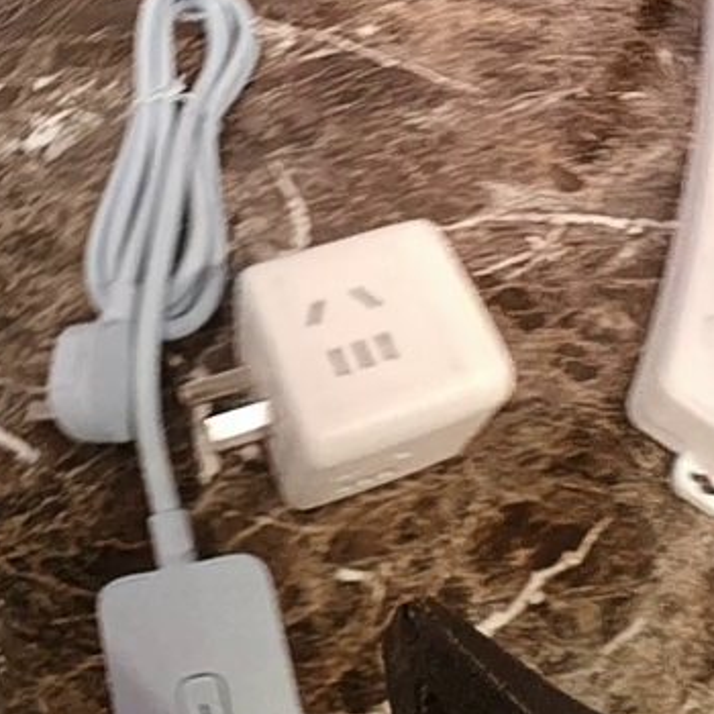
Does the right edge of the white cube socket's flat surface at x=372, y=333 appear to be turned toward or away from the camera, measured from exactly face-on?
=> away from the camera
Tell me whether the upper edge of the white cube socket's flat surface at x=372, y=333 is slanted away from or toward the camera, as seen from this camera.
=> away from the camera
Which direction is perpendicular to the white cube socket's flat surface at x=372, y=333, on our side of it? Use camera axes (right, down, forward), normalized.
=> (0.17, -0.43, -0.89)
